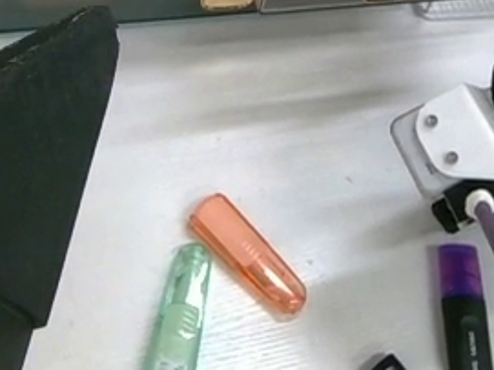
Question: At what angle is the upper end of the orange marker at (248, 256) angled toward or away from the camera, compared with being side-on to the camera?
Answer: Away by 7°.

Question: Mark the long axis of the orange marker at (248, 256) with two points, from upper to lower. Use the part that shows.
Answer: (200, 204) and (299, 310)

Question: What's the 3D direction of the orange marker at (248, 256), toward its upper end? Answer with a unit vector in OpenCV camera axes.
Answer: [-0.70, -0.69, 0.19]

